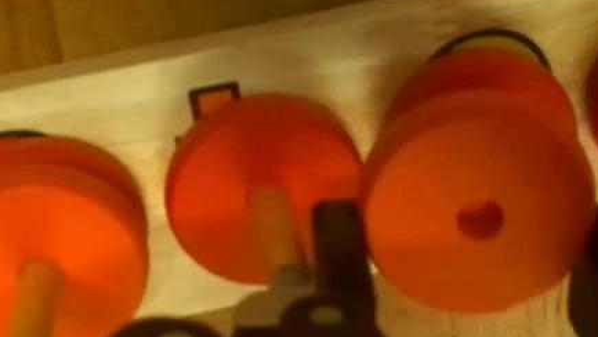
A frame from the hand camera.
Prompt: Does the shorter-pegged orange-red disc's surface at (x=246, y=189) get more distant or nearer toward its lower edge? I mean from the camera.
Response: More distant

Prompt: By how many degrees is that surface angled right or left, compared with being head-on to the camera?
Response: Right by 7 degrees

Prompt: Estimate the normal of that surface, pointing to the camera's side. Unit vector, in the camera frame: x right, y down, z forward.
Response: [0.16, 0.39, -0.91]

